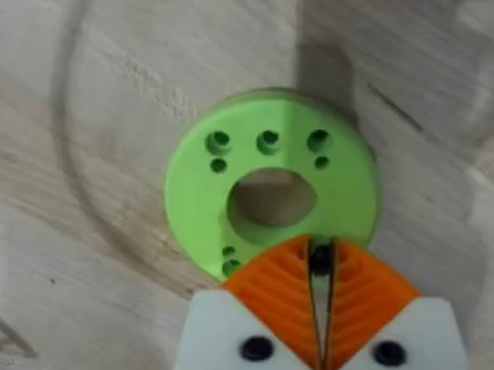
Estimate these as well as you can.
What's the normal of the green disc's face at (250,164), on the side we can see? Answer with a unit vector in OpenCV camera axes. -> (-0.10, 0.41, -0.91)
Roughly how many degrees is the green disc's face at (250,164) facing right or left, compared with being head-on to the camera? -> left by 6°
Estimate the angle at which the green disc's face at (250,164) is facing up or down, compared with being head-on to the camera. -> down by 22°
